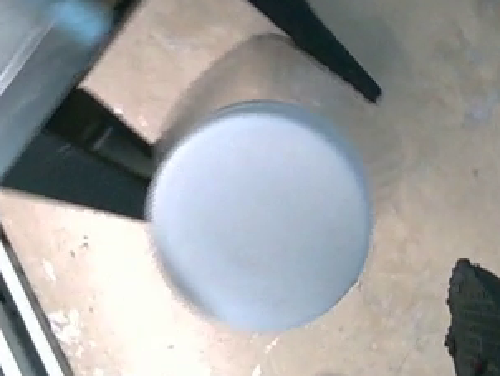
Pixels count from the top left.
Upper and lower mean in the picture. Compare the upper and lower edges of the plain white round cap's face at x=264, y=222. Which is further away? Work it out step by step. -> Normal (right, down, forward): [-0.01, 0.23, -0.97]
Result: Lower
